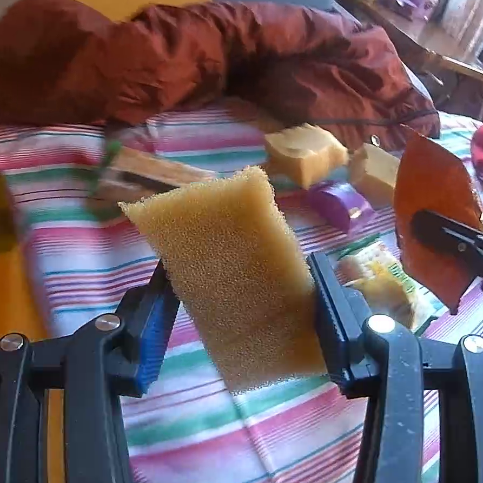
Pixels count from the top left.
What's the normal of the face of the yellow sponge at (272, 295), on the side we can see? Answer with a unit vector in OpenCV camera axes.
[0.01, 0.18, -0.98]

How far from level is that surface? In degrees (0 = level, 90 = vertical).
43 degrees

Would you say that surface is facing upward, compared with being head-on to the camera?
no

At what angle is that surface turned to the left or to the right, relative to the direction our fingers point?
0 degrees

